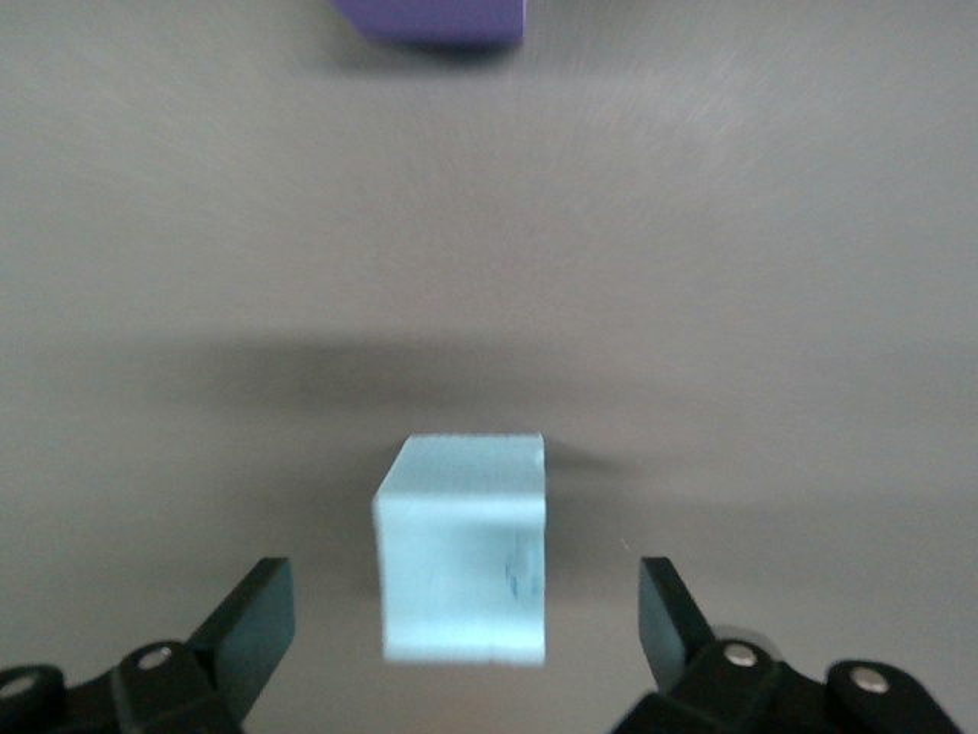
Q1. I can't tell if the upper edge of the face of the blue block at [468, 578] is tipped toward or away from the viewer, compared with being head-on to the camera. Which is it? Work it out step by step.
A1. Normal (right, down, forward): x=-0.08, y=0.17, z=-0.98
Result: Toward the viewer

